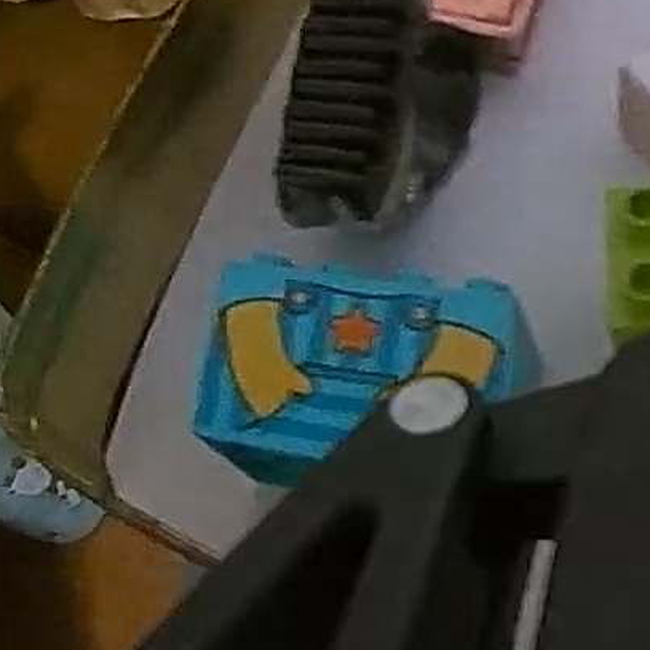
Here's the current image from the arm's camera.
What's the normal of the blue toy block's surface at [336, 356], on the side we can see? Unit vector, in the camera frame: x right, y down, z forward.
x=-0.30, y=-0.41, z=-0.86

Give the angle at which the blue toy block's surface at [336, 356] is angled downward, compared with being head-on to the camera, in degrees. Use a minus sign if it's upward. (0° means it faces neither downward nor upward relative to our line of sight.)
-23

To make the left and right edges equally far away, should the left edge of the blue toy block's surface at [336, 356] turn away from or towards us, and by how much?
Turn it 19° towards us

